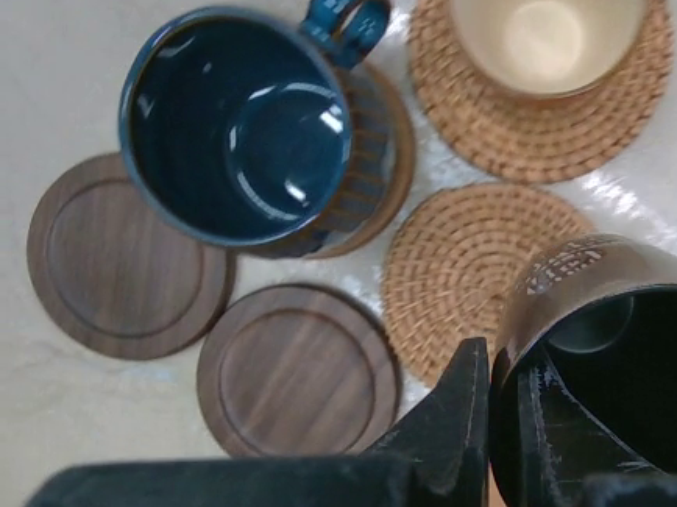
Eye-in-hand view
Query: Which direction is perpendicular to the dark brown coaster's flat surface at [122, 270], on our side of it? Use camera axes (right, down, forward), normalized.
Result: (-0.30, 0.06, -0.95)
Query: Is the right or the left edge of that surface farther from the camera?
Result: The left edge.
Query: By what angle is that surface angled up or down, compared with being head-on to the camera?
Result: 6 deg down.
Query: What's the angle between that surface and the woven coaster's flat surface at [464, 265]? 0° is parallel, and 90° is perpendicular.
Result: 1 deg.
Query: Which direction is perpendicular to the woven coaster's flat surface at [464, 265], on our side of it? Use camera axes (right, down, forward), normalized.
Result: (-0.32, 0.05, -0.95)
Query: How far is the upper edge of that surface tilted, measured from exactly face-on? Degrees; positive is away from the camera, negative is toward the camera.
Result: -4
